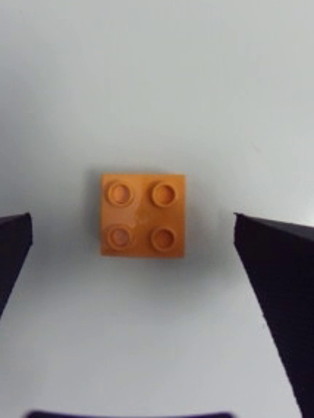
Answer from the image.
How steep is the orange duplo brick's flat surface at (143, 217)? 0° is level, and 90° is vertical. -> 1 deg.
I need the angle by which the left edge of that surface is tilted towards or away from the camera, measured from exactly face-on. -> Away by 5 deg.
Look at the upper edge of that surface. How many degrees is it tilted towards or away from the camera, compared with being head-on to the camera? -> Towards by 3 deg.
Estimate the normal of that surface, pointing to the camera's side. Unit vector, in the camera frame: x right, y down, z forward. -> (-0.05, 0.02, -1.00)
